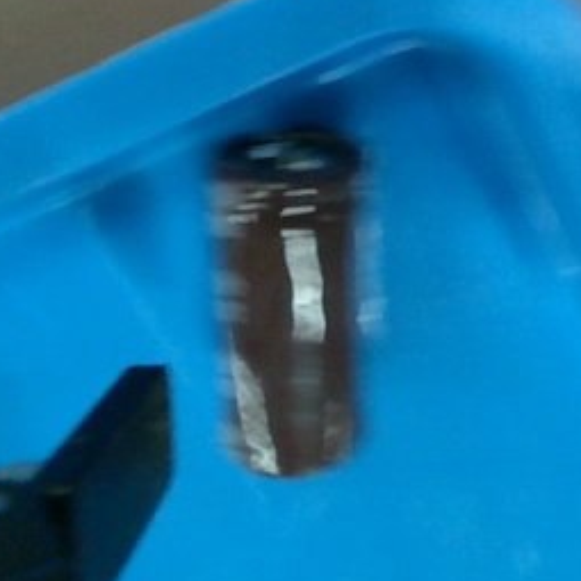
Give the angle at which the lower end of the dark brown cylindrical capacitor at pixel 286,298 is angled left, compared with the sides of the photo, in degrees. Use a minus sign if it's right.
-2
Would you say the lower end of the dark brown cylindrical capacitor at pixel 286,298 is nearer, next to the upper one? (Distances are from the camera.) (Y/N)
N
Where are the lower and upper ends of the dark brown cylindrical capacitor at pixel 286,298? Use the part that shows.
294,475 and 279,134
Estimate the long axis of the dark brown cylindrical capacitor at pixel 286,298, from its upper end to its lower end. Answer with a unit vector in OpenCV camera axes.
(0.05, 0.89, 0.45)
